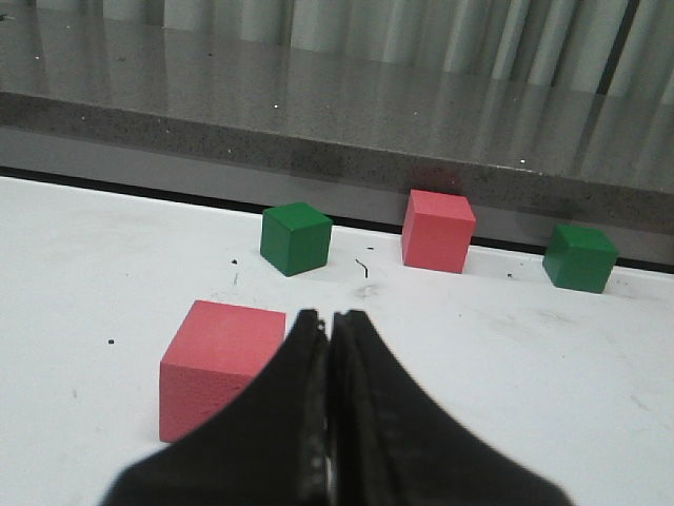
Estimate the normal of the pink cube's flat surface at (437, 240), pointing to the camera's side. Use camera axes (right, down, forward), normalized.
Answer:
(-0.08, 0.48, -0.87)
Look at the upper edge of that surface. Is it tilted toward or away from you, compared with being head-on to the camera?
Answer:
toward
